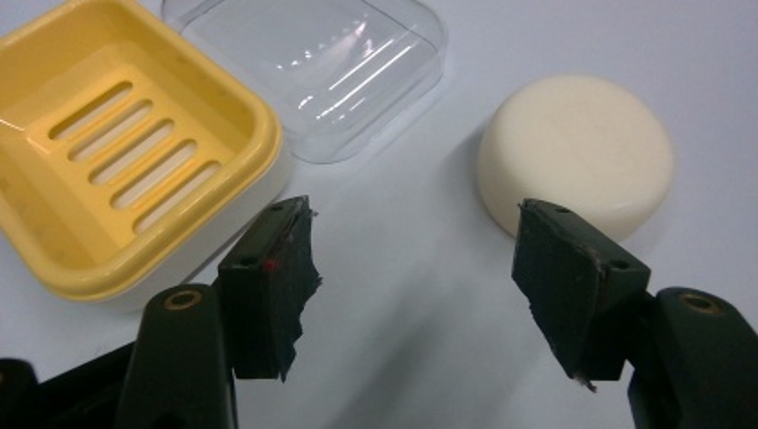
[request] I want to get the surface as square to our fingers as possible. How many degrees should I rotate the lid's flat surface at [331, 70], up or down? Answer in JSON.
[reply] {"turn": "down", "degrees": 43}
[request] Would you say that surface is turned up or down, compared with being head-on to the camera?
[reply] up
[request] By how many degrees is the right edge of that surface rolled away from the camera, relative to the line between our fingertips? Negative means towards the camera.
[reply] -2
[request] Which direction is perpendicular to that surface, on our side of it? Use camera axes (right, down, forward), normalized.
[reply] [-0.04, -0.43, -0.90]
